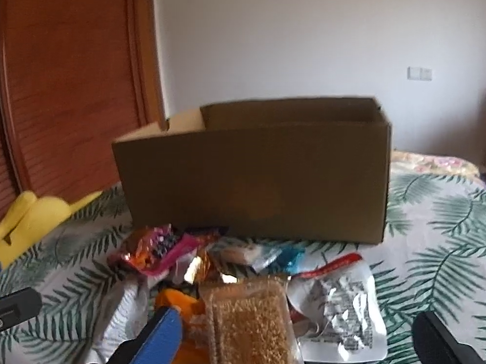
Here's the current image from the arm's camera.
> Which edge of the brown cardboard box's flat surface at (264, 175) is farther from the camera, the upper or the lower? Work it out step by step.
Normal (right, down, forward): (-0.32, 0.41, -0.85)
Result: the lower edge
